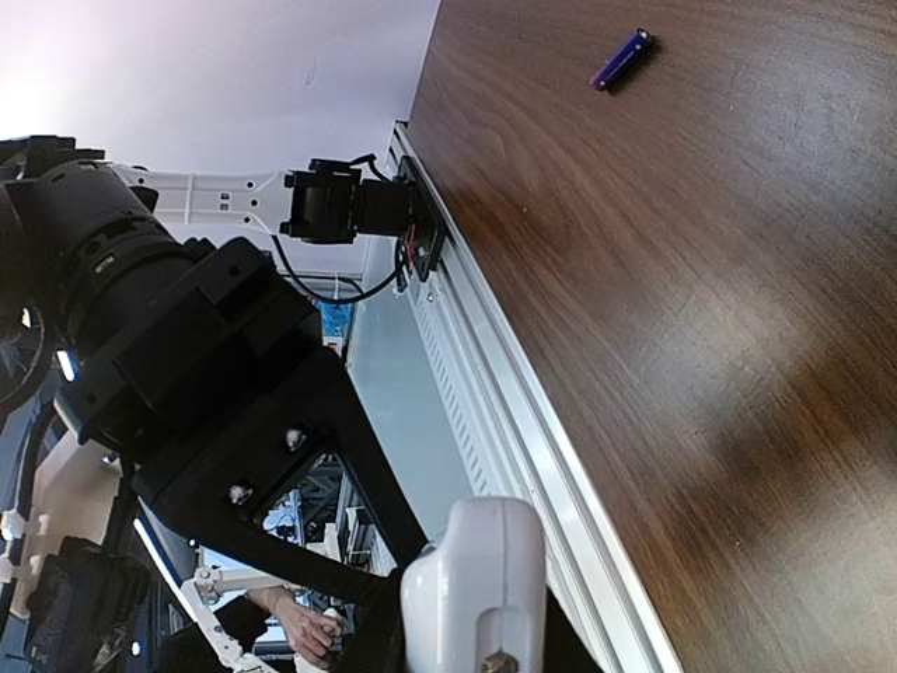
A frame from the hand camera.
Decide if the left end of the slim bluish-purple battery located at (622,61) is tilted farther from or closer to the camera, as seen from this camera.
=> Farther from the camera
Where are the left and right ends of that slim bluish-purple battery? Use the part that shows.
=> (594,88) and (650,34)
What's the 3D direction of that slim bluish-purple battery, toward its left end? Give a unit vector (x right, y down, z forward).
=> [-0.39, 0.25, 0.89]
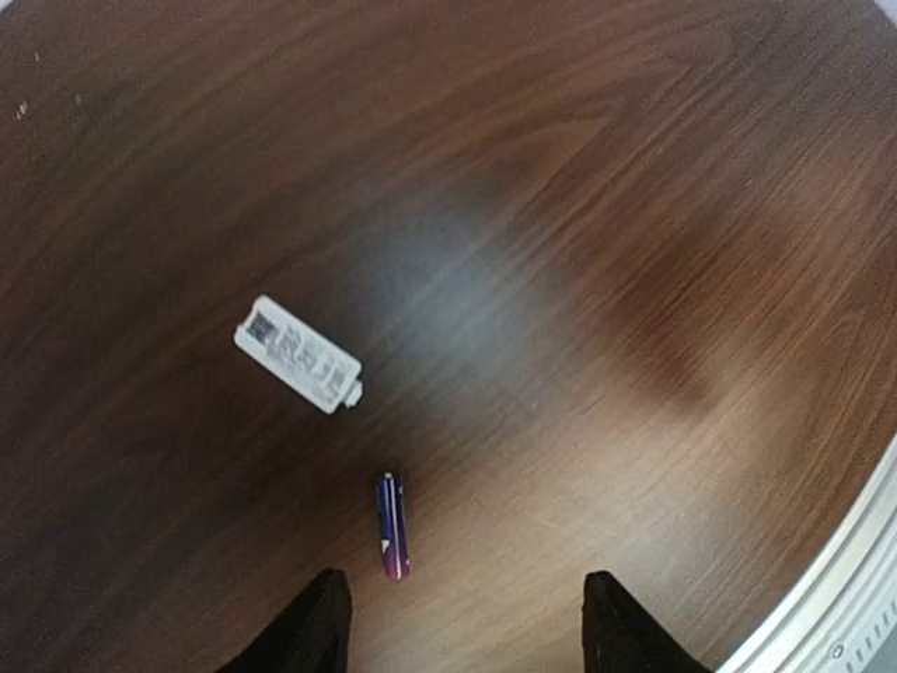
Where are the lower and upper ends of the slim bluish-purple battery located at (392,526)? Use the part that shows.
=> (397,579) and (389,473)
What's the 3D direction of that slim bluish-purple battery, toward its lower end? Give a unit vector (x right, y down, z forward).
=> [0.06, 0.98, -0.17]
